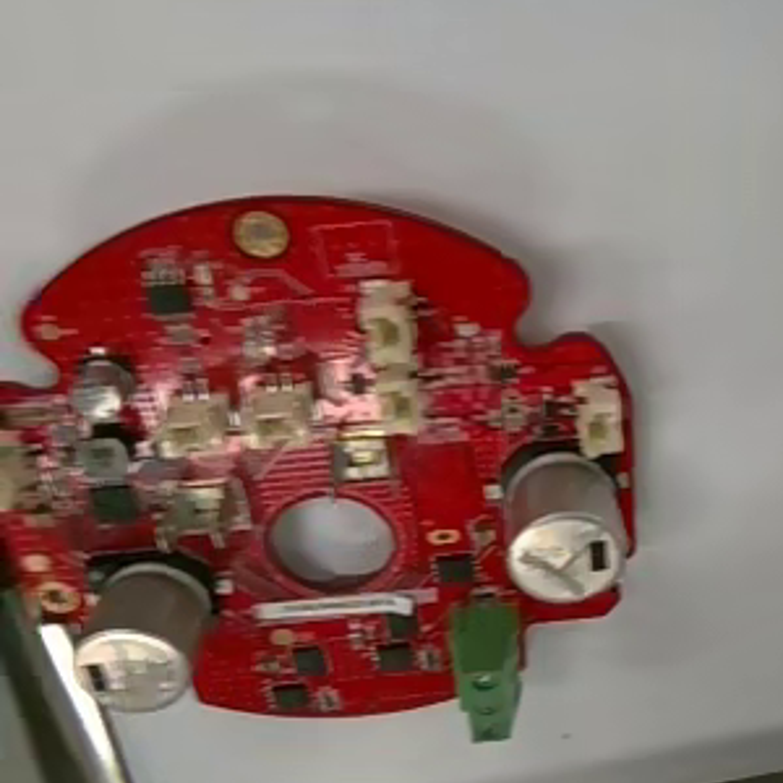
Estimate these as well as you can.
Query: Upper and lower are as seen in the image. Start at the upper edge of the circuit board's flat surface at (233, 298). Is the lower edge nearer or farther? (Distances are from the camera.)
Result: Farther
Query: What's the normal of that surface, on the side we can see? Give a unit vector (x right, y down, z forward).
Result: x=-0.05, y=0.51, z=-0.86
